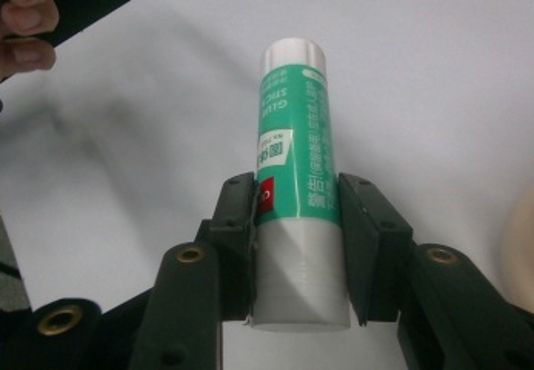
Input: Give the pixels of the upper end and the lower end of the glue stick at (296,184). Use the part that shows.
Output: (291,38) and (302,330)
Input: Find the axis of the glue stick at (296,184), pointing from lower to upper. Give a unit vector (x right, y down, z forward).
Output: [0.01, -0.90, 0.44]
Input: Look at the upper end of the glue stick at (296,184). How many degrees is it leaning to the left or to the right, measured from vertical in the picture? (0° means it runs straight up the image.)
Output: 2° left
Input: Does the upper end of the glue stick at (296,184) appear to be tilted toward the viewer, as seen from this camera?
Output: no
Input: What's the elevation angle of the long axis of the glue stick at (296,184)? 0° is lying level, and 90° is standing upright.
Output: 2°
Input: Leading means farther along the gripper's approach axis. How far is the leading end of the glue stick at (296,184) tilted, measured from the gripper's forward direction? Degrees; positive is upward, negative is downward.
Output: 46
